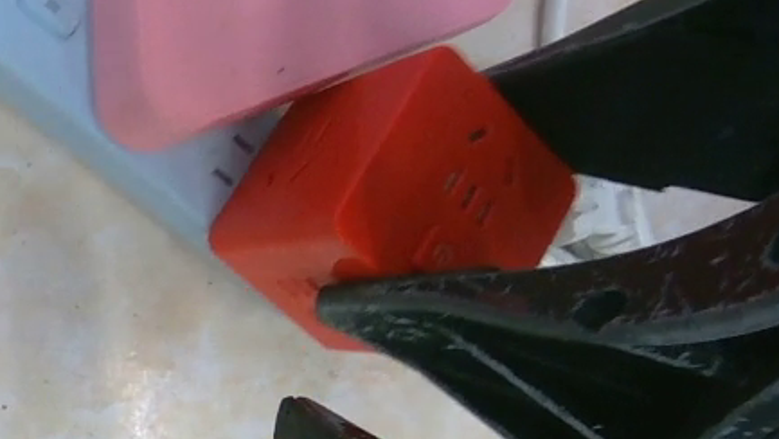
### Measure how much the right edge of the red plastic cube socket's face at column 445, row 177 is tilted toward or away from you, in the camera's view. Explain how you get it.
Normal (right, down, forward): x=0.63, y=-0.09, z=-0.77
Result: away from me by 43°

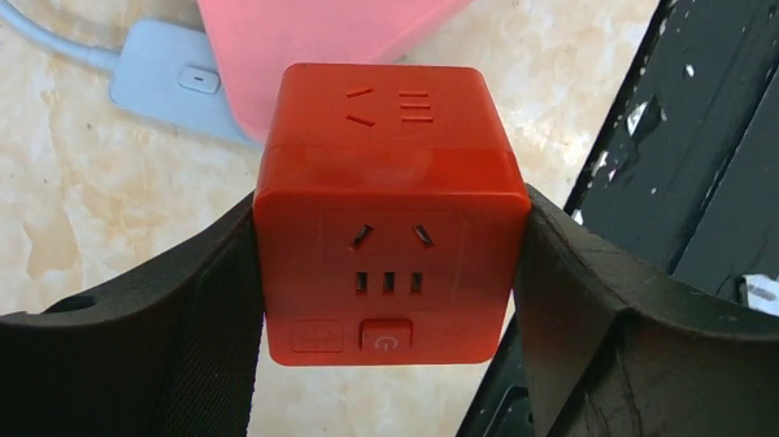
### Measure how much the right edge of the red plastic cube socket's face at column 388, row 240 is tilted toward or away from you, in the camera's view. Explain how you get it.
Normal (right, down, forward): x=0.06, y=0.60, z=-0.80
Result: away from me by 4°

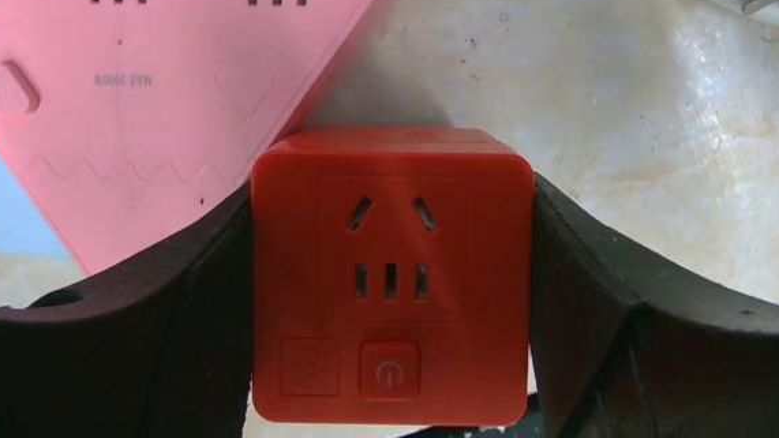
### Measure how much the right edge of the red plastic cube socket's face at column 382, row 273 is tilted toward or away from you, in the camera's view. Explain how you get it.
Normal (right, down, forward): x=-0.03, y=0.25, z=-0.97
Result: toward me by 3°

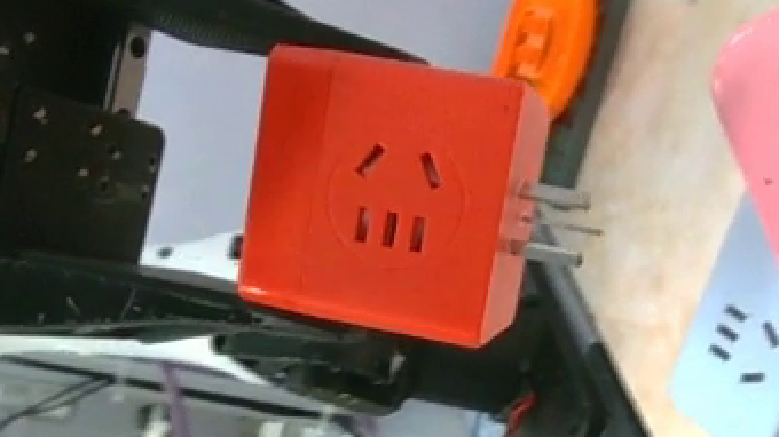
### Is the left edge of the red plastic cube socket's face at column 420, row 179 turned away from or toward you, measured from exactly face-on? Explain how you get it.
Normal (right, down, forward): x=-0.33, y=-0.03, z=-0.95
Result: away from me

